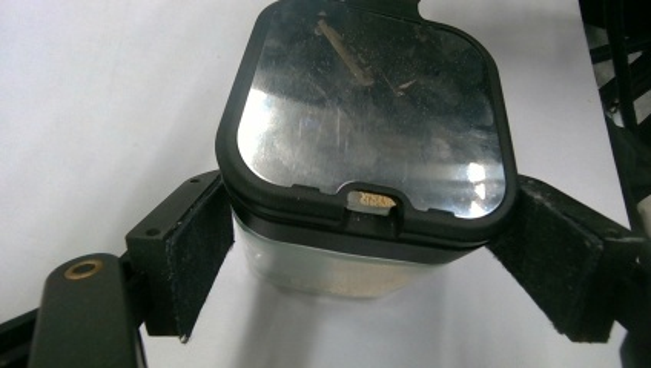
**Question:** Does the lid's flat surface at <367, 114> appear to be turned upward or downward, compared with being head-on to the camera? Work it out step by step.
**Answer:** Normal (right, down, forward): (0.14, -0.41, -0.90)
Result: Up.

